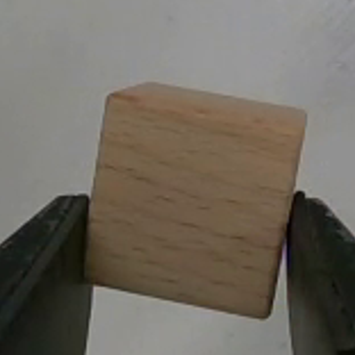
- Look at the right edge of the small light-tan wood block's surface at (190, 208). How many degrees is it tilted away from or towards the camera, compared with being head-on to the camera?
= Towards the camera by 11 degrees.
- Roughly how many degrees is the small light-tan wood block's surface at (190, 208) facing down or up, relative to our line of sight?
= Down by 13 degrees.
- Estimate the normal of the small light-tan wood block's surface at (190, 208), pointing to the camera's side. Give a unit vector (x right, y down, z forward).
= (-0.19, 0.19, -0.96)
